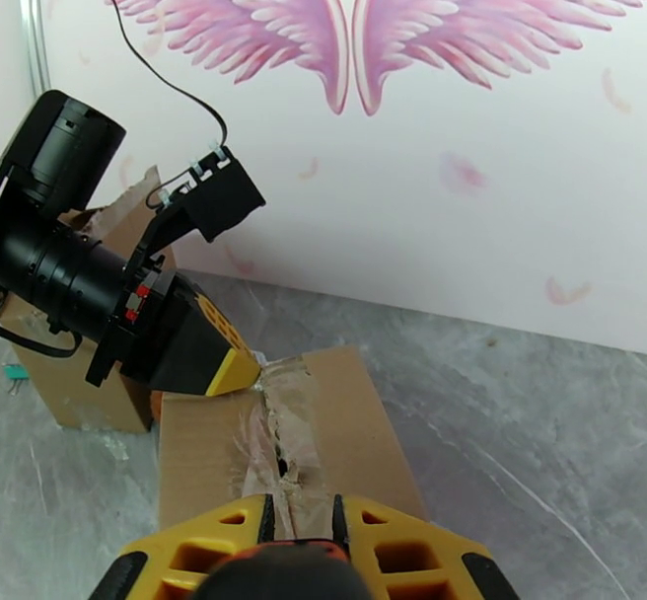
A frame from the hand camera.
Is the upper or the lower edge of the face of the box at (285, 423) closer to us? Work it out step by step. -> Normal (right, down, forward): x=-0.11, y=-0.82, z=-0.57
Result: the lower edge
